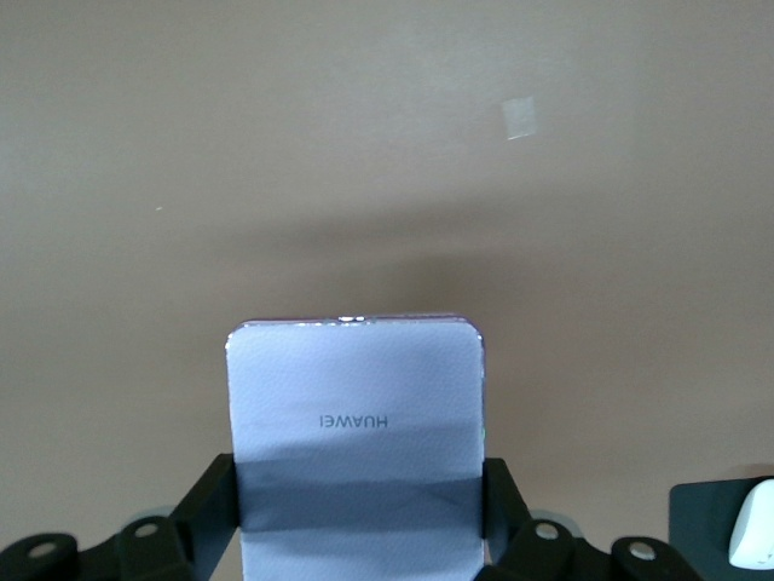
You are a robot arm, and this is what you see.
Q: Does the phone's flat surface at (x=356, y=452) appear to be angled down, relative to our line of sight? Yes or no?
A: Yes.
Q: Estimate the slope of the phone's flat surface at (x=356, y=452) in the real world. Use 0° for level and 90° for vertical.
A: 11 degrees.
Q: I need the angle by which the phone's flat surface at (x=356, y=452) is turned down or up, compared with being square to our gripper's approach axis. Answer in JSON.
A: {"direction": "down", "degrees": 2}
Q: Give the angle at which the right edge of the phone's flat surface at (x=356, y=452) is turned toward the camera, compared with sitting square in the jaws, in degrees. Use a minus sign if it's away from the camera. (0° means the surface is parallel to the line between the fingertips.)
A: 2
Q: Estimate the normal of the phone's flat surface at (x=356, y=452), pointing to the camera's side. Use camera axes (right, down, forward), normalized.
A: x=-0.04, y=0.12, z=-0.99
